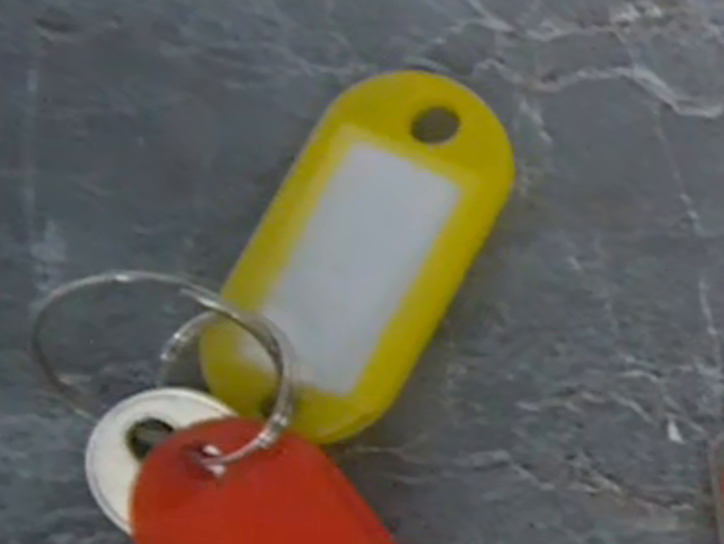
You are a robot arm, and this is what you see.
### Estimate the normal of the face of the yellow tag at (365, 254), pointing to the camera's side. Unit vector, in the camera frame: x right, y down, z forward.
(-0.30, -0.45, -0.84)

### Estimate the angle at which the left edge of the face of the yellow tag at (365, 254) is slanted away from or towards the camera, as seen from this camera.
19° away

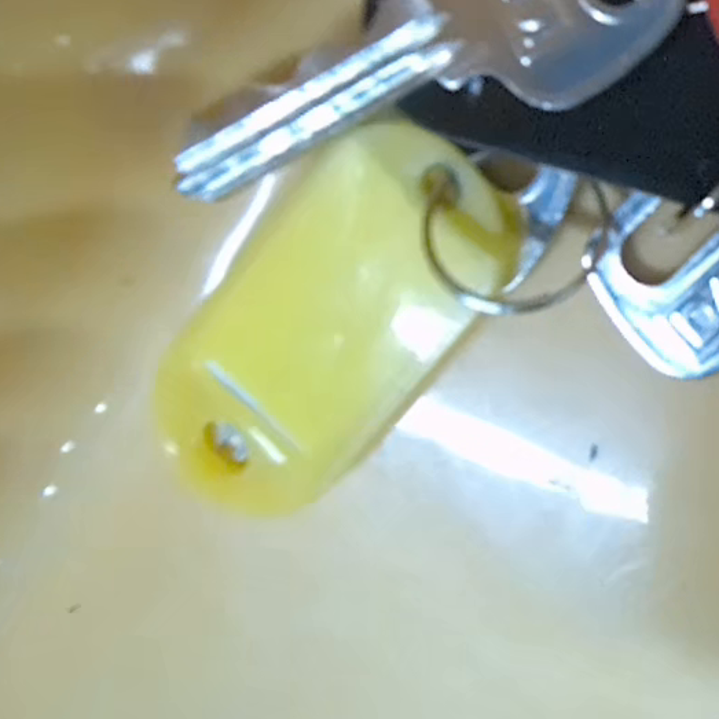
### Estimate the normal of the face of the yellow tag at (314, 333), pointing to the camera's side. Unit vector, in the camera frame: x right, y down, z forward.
(-0.39, 0.40, -0.83)

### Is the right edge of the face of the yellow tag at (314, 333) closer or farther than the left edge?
Closer

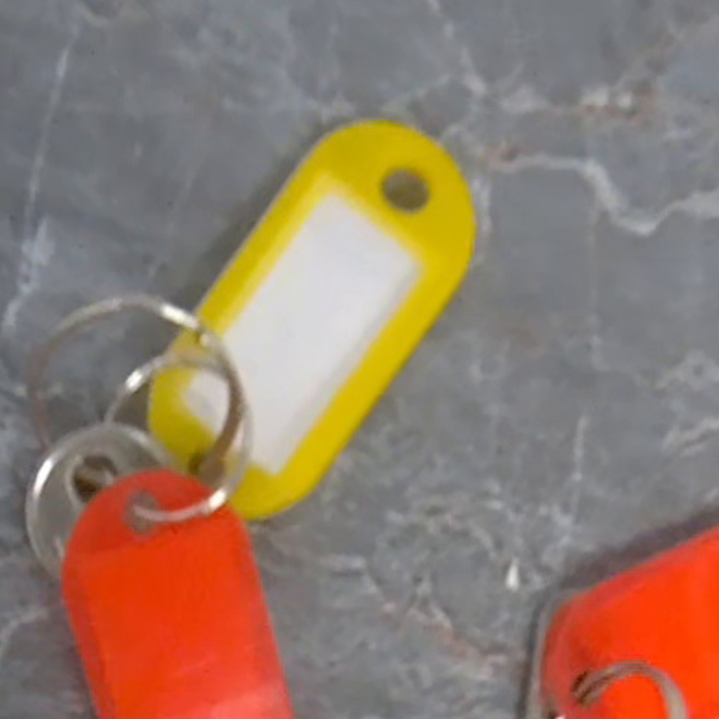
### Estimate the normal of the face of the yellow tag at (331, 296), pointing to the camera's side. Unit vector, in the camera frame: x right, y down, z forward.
(0.22, -0.44, -0.87)

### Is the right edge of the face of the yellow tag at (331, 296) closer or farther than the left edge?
Farther

